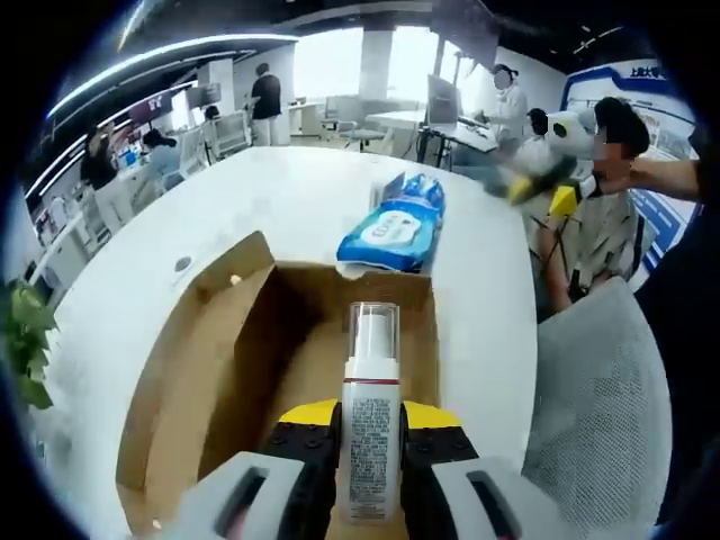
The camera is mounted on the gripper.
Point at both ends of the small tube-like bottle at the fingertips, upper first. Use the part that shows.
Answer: (x=374, y=303) and (x=366, y=523)
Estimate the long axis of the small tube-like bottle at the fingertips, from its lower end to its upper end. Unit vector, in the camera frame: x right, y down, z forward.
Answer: x=0.06, y=-0.84, z=0.55
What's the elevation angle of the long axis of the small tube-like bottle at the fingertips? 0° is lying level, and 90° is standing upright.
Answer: 13 degrees
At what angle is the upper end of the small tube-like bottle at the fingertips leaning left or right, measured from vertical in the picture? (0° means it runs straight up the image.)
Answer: Right by 2 degrees
